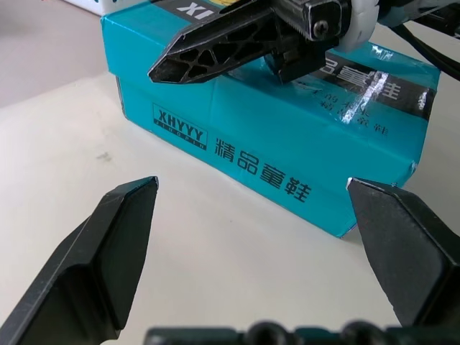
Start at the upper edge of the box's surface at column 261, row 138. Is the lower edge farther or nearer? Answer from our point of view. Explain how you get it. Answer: Normal (right, down, forward): (-0.50, 0.60, -0.62)
Result: Farther.
